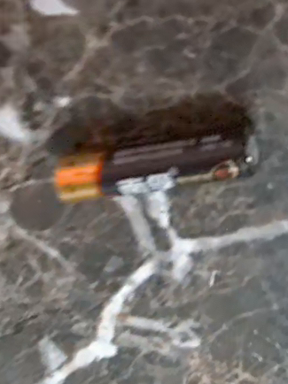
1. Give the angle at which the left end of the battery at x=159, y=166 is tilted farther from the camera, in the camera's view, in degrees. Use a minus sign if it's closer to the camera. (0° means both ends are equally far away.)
27
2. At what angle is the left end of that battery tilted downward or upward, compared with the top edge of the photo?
9° downward
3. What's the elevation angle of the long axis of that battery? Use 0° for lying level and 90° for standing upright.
0°
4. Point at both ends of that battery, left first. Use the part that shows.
x=55, y=184 and x=256, y=150
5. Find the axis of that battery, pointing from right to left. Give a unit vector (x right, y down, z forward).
[-0.87, 0.12, 0.47]
